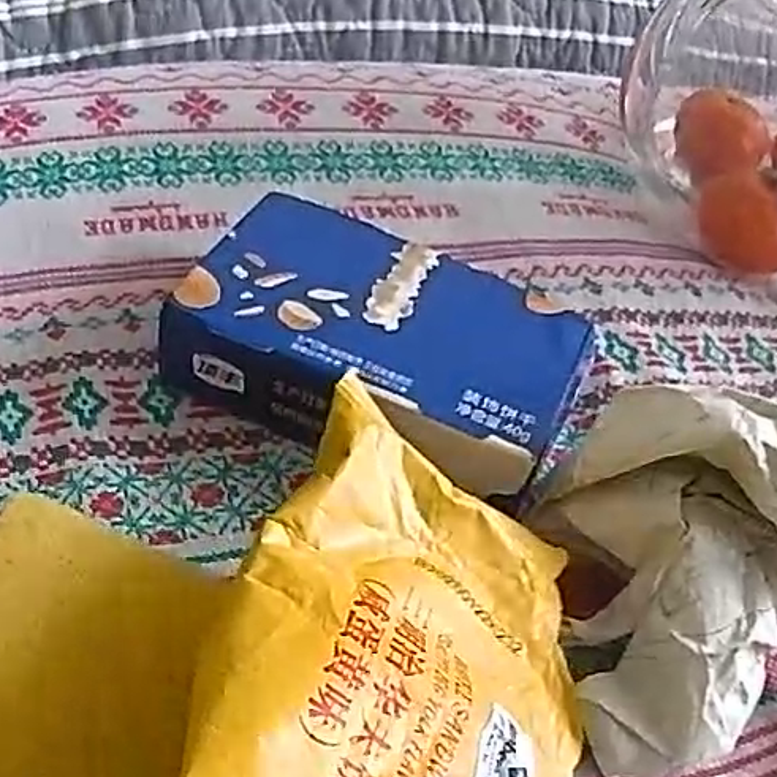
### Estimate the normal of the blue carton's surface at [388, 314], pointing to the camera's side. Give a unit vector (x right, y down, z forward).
x=0.20, y=-0.71, z=-0.67

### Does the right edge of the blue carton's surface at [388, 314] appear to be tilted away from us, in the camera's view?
Yes.

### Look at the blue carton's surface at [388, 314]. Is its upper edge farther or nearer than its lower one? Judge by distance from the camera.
Farther.

